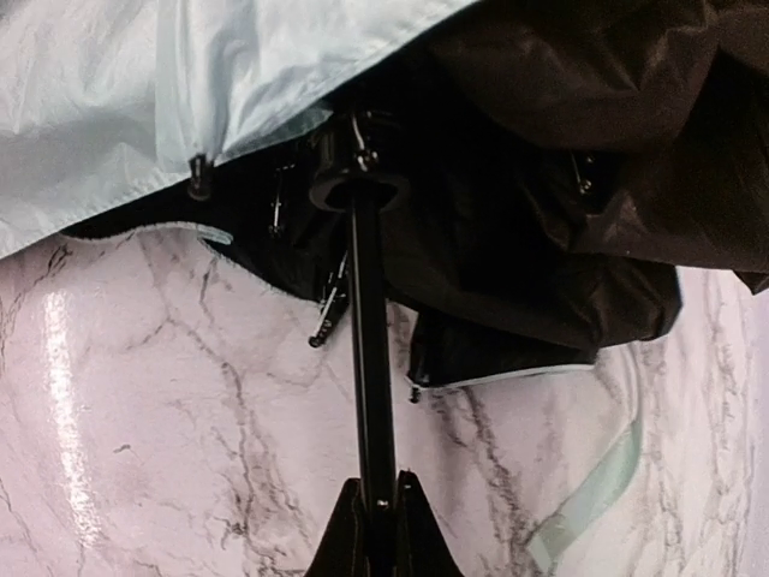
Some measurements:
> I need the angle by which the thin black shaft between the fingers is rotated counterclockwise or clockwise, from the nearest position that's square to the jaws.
counterclockwise by 4°
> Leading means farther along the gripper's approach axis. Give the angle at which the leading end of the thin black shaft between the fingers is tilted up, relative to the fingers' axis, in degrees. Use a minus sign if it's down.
53
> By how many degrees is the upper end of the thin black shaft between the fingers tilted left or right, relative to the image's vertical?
left by 4°
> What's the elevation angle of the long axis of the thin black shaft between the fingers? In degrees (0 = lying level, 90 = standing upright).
2°
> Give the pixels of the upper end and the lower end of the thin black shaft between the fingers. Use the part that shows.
[362, 189] and [385, 576]
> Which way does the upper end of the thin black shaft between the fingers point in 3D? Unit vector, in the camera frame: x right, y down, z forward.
[-0.07, -0.98, 0.18]
